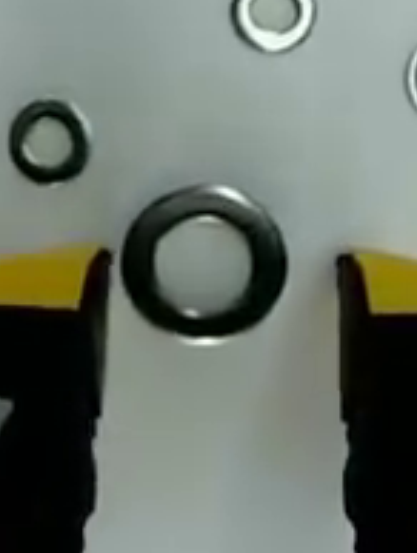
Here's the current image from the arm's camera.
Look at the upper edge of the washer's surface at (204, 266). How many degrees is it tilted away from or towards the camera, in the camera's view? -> 10 deg towards
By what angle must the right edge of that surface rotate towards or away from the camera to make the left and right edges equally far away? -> turn it 1 deg away from the camera
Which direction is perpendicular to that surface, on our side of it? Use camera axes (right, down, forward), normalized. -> [-0.01, 0.19, -0.98]
